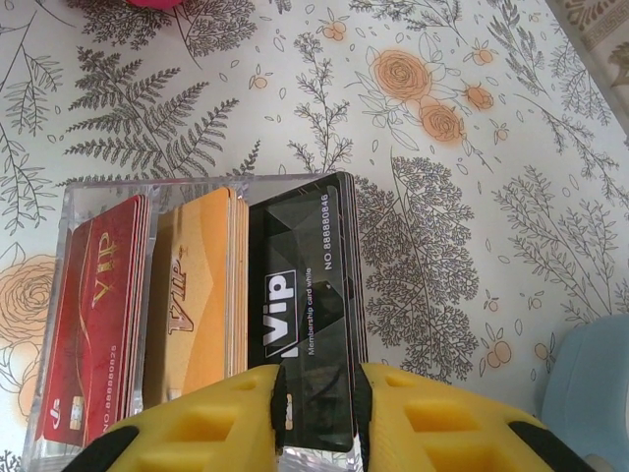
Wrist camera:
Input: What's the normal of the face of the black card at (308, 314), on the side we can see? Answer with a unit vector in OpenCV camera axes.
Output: (-0.53, -0.23, -0.81)
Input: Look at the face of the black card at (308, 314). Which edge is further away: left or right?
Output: The left edge.
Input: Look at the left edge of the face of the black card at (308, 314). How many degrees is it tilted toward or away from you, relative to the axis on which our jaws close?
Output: Away from me by 32 degrees.
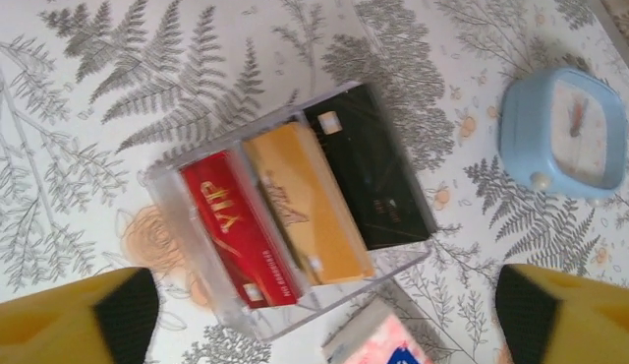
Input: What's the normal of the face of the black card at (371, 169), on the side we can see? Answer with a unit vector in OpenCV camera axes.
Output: (-0.36, 0.37, -0.85)
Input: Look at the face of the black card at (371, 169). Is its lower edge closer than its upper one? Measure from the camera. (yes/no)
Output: No.
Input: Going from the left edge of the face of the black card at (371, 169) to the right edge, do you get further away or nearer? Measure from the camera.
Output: Nearer.
